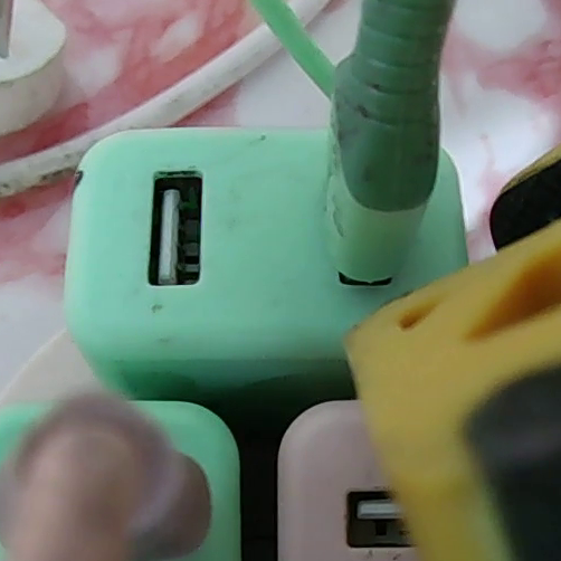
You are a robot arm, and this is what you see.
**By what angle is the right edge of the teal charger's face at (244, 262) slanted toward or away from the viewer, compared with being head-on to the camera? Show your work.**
Normal (right, down, forward): [0.00, -0.35, -0.94]
Result: Toward the viewer by 3 degrees

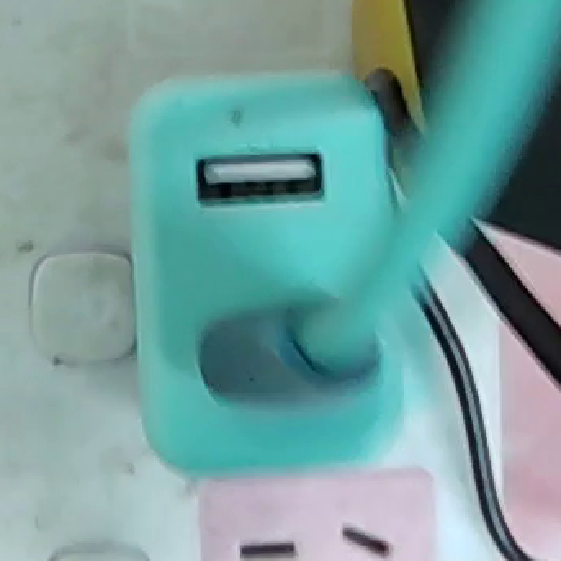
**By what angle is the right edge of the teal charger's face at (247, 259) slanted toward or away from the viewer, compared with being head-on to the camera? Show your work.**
Normal (right, down, forward): [-0.09, 0.10, -0.99]
Result: Toward the viewer by 7 degrees

